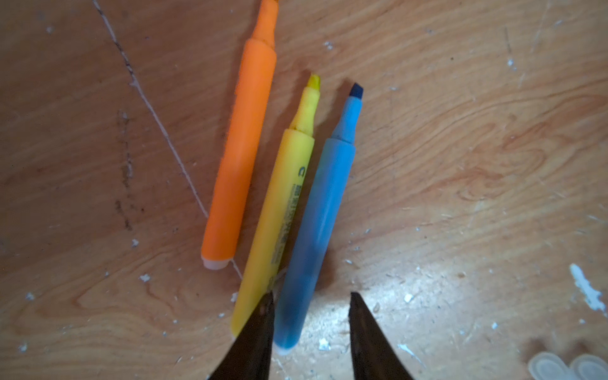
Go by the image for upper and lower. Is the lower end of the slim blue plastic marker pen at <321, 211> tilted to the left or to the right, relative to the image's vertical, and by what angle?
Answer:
left by 17°
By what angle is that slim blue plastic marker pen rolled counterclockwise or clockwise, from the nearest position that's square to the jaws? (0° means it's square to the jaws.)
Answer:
CW by 20°
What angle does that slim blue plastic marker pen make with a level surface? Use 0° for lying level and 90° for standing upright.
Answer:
4°
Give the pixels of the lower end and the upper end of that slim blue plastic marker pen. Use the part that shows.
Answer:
<278, 353> and <359, 84>
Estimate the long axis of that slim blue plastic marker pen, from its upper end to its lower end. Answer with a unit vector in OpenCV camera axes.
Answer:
[-0.31, 0.95, 0.04]
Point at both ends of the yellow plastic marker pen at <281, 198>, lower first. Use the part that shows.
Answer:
<241, 338> and <316, 75>
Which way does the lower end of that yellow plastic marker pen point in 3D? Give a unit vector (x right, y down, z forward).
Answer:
[-0.29, 0.95, 0.08]
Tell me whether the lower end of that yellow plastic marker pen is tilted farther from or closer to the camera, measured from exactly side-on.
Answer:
farther
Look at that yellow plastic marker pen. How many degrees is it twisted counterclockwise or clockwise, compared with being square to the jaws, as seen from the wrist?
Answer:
CW by 19°
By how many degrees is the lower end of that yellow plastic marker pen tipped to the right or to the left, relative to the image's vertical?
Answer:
left by 16°
